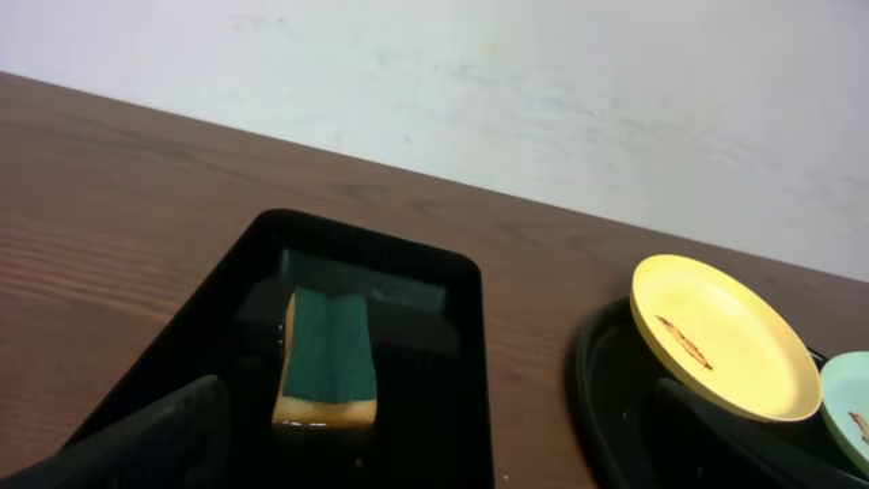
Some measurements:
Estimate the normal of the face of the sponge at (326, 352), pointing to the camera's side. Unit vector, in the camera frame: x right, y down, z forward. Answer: [0.26, -0.79, -0.55]
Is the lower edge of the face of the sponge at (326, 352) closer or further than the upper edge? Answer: Closer.
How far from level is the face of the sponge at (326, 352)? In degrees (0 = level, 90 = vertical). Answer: 3 deg.
